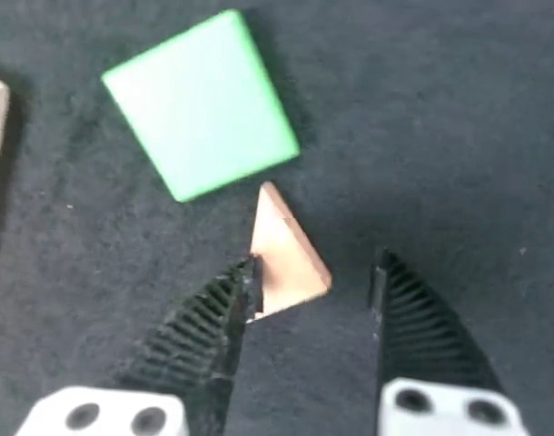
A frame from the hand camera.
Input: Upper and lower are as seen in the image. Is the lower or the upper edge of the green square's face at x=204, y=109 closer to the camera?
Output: Upper
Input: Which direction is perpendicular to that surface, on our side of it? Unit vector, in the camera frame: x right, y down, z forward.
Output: x=-0.04, y=0.43, z=-0.90
